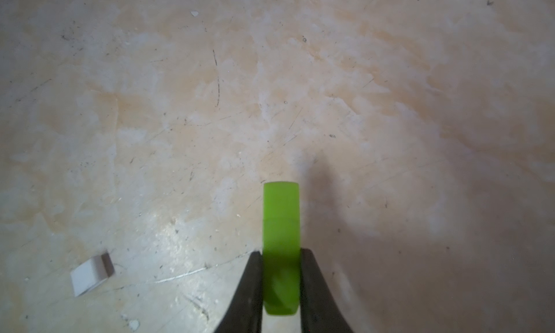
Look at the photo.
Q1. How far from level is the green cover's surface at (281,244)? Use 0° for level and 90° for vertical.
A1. 6°

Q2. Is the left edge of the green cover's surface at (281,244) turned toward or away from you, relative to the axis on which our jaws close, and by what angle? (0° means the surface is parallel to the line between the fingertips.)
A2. 1° toward

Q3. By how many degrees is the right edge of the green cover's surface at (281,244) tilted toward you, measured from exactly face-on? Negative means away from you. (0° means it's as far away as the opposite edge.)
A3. -1

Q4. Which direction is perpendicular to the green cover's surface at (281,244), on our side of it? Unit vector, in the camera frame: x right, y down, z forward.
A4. (0.00, -0.19, -0.98)

